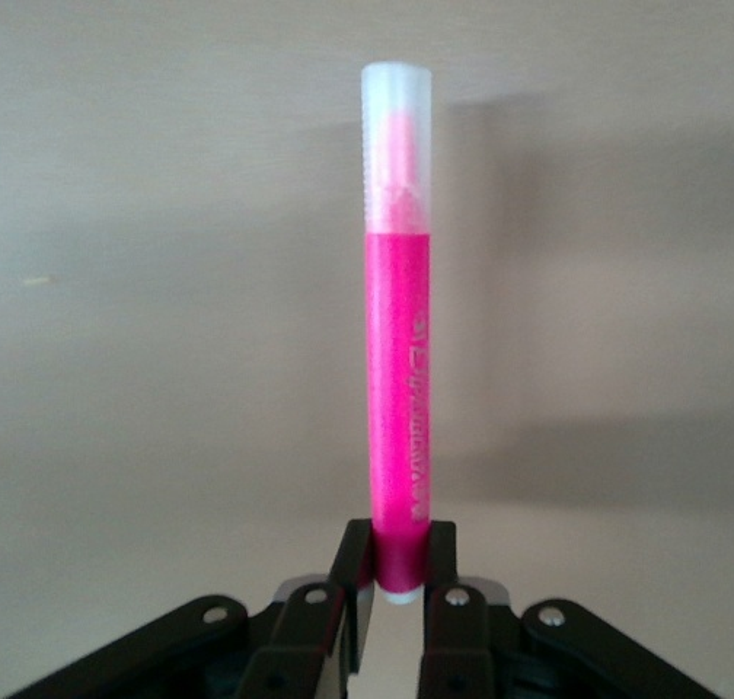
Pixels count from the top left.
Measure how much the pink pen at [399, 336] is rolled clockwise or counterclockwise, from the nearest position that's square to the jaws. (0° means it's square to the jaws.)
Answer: 2 deg clockwise
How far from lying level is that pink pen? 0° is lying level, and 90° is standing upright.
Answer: 9 deg
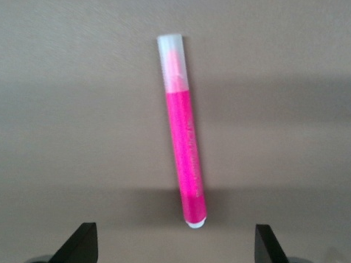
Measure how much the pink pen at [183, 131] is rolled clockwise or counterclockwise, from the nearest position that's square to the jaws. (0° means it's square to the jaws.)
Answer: 7 deg counterclockwise
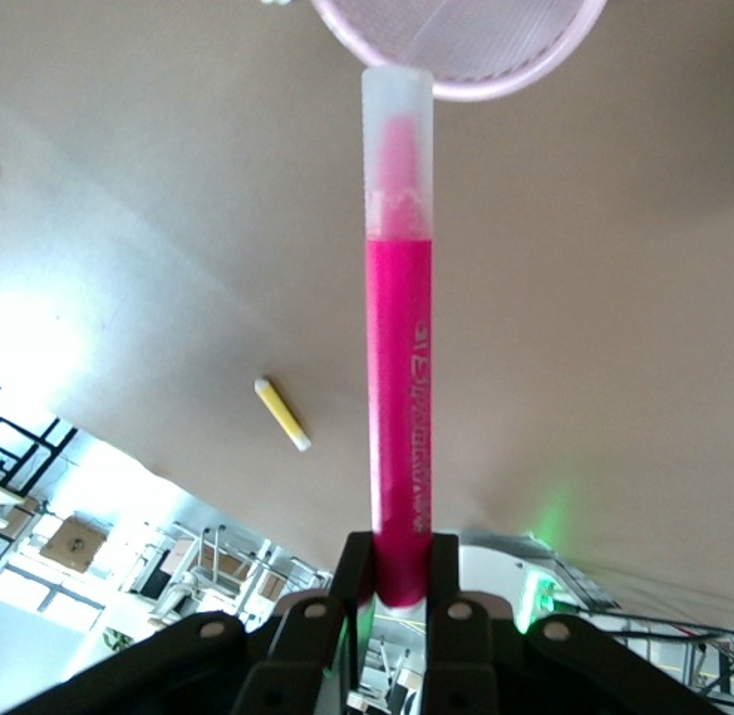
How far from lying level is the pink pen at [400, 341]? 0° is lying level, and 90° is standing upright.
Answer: 35 deg
